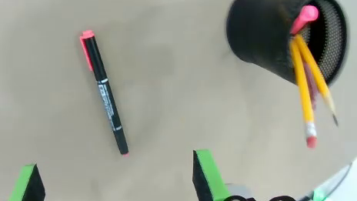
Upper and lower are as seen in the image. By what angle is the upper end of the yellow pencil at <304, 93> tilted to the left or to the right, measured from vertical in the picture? 11° to the left
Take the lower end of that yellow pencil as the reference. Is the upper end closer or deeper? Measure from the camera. deeper
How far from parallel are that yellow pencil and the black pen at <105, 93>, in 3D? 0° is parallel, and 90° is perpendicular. 70°
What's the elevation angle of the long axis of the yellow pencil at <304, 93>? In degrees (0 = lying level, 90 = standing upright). 52°
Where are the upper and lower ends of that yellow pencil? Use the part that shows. <291, 40> and <312, 147>
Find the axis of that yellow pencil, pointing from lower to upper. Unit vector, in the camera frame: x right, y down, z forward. x=0.15, y=-0.74, z=0.65
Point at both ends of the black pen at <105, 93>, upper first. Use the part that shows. <85, 30> and <126, 155>
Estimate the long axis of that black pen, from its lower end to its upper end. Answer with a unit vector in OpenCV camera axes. x=-0.19, y=-0.88, z=-0.44
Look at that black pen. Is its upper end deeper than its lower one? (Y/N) N
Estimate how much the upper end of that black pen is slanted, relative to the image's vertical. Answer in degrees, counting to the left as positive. 18
